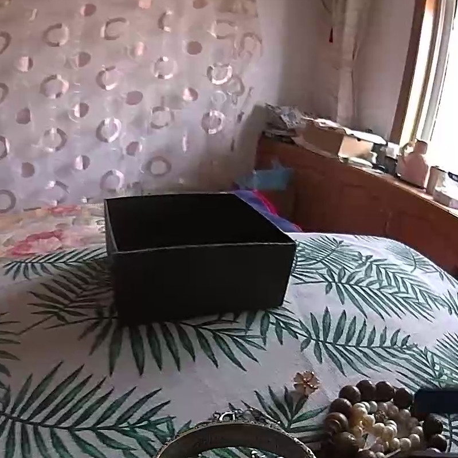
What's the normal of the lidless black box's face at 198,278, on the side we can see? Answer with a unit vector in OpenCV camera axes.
x=0.35, y=0.39, z=-0.85
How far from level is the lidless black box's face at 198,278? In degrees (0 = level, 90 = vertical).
89°
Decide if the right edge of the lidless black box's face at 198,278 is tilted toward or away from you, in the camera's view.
away
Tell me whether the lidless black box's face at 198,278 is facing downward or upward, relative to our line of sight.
down
